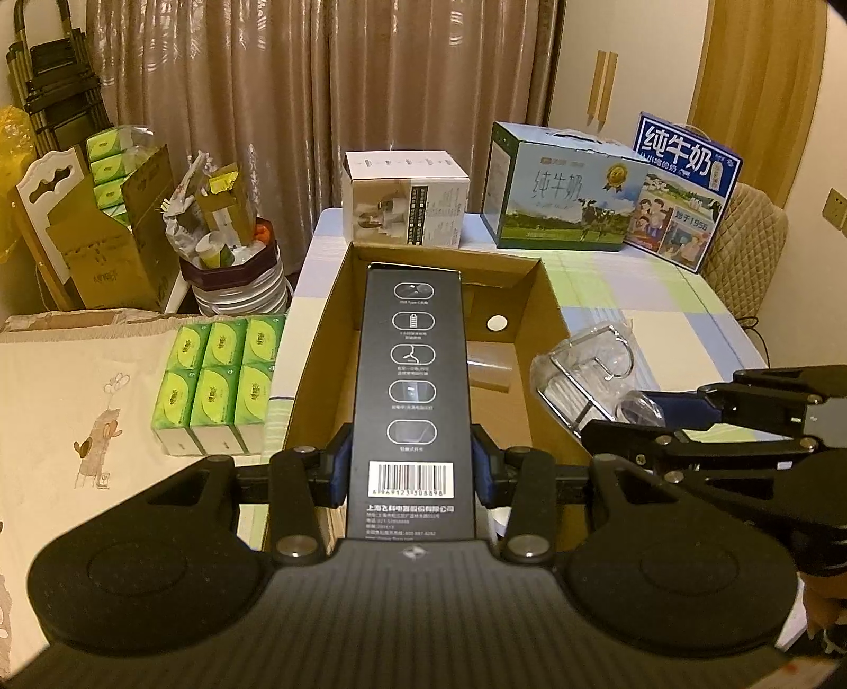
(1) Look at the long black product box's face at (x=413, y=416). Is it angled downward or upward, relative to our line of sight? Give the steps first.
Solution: Normal (right, down, forward): (0.11, -0.52, -0.85)
Result: Upward
